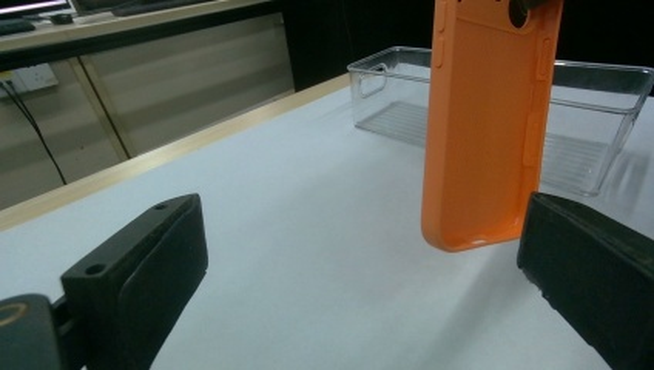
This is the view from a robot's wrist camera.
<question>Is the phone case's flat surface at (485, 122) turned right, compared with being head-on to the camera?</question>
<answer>yes</answer>
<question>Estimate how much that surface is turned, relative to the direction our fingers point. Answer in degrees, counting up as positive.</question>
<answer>9</answer>
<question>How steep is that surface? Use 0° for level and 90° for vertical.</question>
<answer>71°</answer>
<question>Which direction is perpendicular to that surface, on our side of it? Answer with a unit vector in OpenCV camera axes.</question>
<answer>[0.48, 0.15, -0.87]</answer>
